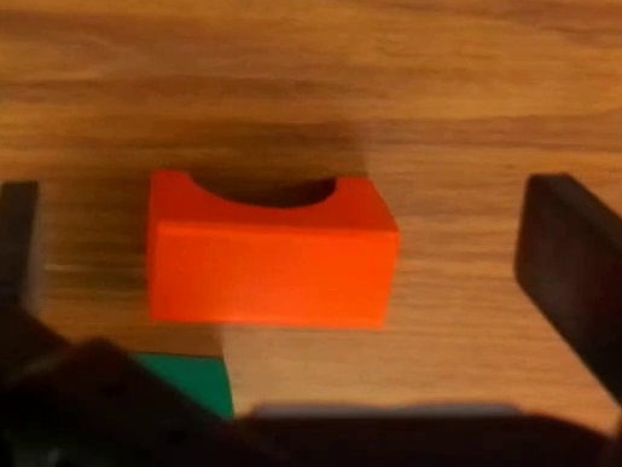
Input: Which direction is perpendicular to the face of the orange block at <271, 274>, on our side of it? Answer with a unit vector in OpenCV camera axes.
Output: x=0.13, y=0.49, z=-0.86
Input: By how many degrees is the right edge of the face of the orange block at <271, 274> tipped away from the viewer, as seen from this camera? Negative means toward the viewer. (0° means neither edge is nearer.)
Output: 6
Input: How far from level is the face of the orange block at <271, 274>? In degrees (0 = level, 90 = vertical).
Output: 3 degrees
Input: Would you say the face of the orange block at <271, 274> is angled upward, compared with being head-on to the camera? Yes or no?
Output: No
